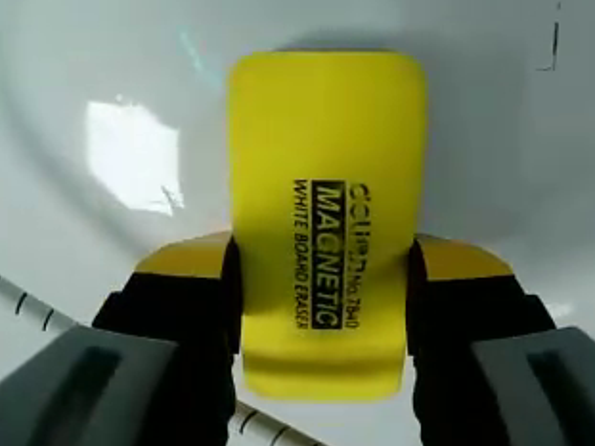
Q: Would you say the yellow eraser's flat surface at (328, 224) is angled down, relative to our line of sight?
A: Yes.
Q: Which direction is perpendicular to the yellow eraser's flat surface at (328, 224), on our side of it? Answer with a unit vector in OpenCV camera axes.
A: x=-0.07, y=0.35, z=-0.93
